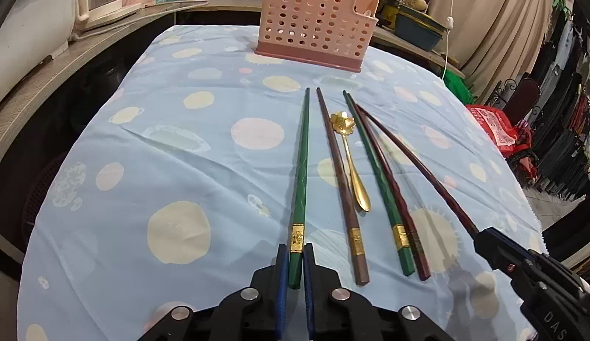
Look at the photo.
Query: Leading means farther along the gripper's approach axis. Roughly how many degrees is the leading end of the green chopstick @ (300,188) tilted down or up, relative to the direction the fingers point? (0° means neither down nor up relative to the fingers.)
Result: 34 deg up.
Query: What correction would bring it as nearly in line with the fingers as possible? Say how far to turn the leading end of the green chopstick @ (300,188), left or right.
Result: Turn it 5 deg left.
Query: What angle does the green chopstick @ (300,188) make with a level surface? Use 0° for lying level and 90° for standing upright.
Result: 4 deg.
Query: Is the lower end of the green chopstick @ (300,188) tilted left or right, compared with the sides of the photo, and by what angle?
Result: 4 deg left.
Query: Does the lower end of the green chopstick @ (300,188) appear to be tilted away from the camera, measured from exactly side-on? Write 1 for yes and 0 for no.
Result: 0
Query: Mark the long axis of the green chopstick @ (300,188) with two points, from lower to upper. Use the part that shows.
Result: (293,288) and (307,87)
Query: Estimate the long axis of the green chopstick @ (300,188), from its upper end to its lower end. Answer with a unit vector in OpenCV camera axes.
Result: (-0.07, 0.69, -0.72)
